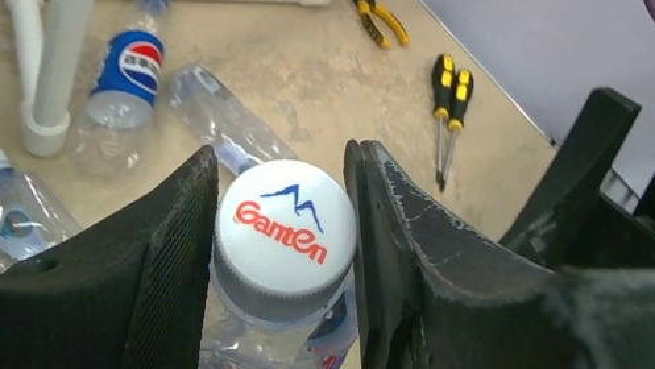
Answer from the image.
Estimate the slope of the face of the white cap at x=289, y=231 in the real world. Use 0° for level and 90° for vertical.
12°.

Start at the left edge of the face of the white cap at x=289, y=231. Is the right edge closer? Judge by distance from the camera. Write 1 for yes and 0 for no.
0

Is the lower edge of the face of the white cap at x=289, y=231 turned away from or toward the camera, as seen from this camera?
Toward.

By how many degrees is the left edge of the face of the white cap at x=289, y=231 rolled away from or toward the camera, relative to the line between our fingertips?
13° toward.

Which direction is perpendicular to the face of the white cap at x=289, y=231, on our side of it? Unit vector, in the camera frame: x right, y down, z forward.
[0.24, -0.43, -0.87]

